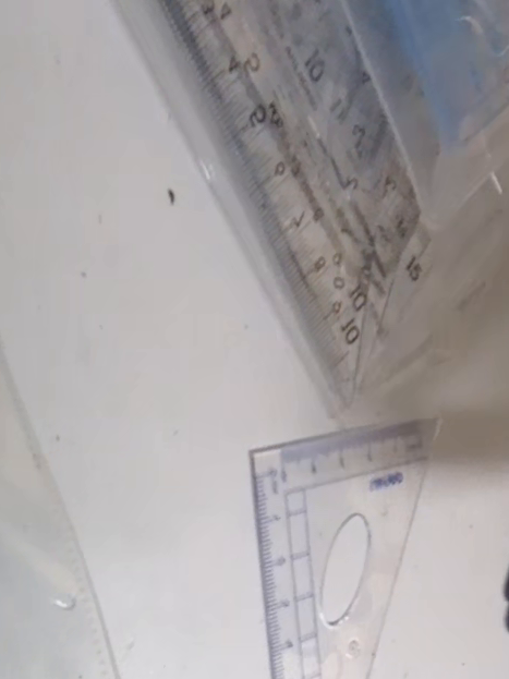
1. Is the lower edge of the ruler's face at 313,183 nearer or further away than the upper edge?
Nearer
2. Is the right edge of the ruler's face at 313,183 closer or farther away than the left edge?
Farther away
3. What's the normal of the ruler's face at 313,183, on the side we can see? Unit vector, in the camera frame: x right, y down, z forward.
(0.64, -0.12, -0.76)
